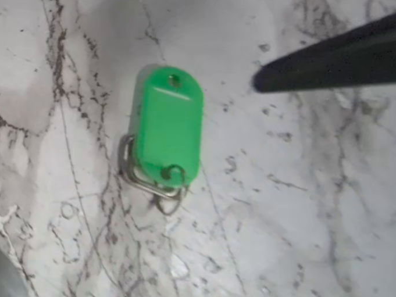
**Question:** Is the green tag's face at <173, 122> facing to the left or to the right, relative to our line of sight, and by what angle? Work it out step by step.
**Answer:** Normal (right, down, forward): x=0.54, y=-0.27, z=-0.80
Result: To the right by 32 degrees.

